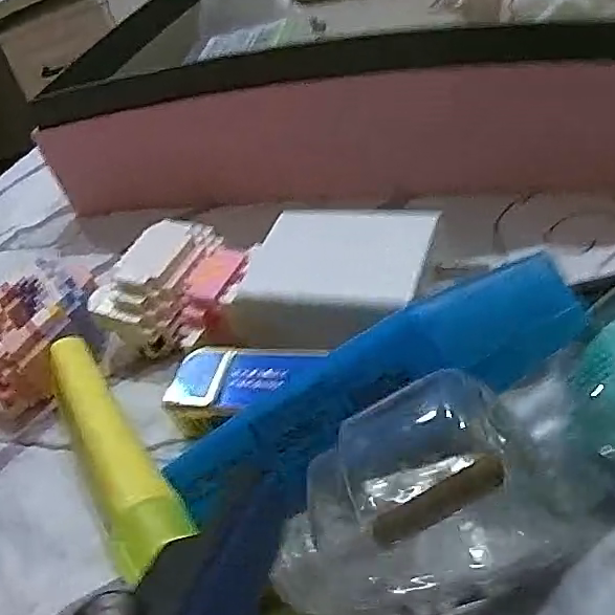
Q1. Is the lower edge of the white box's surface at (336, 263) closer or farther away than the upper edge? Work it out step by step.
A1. Normal (right, down, forward): (-0.27, -0.68, -0.68)
Result: Closer.

